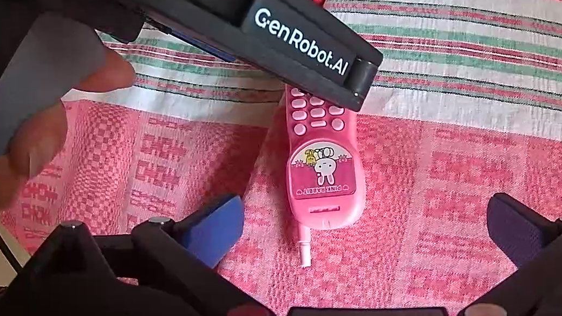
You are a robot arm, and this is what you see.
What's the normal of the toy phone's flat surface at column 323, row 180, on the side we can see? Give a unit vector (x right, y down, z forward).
[-0.33, -0.15, -0.93]
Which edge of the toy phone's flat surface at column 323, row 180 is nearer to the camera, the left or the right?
The right edge
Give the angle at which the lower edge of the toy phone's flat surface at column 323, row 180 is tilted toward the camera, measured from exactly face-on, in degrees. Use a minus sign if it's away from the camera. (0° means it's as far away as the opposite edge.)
5
